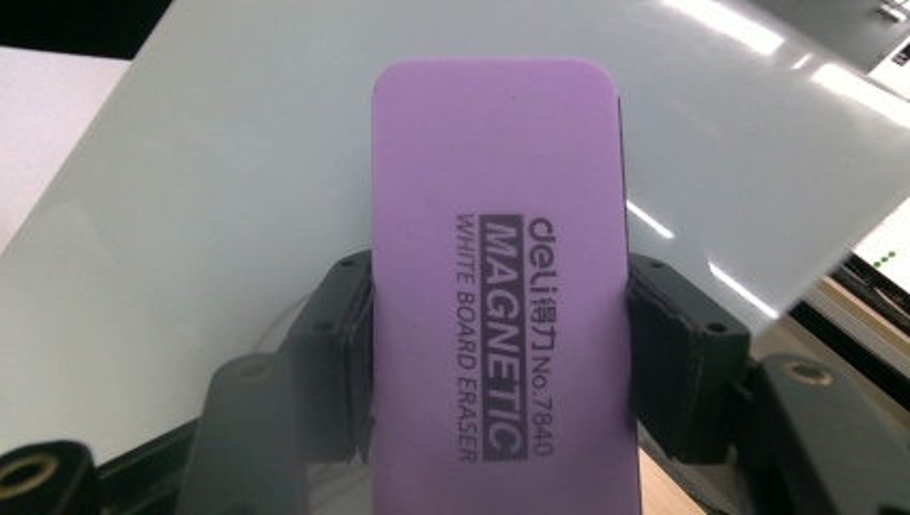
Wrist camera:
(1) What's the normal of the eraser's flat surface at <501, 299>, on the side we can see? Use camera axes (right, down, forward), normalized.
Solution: (-0.04, -0.06, -1.00)
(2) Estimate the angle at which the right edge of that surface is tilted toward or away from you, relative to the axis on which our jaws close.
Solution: 3° toward
